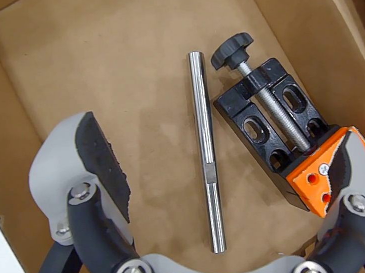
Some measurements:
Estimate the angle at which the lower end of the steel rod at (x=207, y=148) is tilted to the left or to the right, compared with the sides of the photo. Right by 7 deg
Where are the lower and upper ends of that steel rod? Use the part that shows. (x=220, y=253) and (x=195, y=51)
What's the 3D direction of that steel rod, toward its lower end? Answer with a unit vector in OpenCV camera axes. x=0.12, y=0.99, z=-0.02
